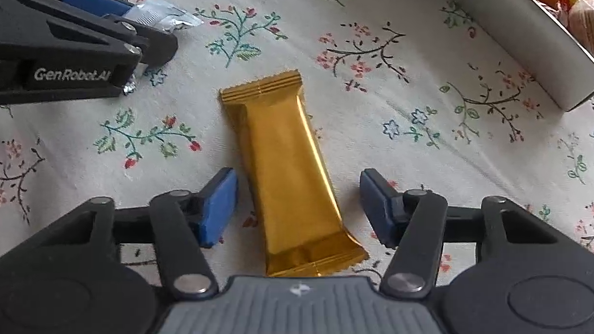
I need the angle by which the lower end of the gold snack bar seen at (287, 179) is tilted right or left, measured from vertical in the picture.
Right by 16 deg

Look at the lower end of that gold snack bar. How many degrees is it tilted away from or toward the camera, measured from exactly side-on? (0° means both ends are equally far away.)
Toward by 25 deg

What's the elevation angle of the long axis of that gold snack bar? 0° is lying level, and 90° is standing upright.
10 deg

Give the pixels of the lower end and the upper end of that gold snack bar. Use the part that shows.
(316, 279) and (259, 77)

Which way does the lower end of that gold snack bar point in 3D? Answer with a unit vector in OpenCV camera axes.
(0.26, 0.87, -0.41)

